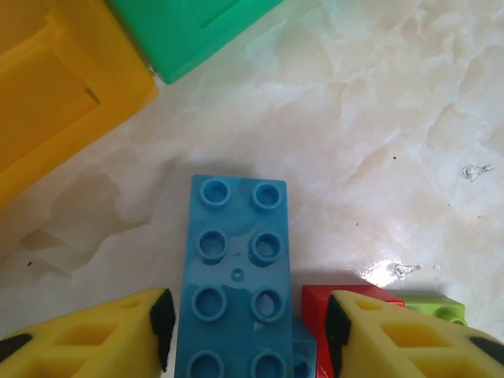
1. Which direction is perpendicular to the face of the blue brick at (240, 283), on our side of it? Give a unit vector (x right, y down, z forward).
(0.12, -0.41, -0.91)
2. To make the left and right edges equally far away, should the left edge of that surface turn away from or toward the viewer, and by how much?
Turn it 5° away from the viewer.
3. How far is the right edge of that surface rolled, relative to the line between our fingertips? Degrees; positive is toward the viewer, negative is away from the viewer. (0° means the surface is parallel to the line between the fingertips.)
-6
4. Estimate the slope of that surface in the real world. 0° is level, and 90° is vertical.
23°.
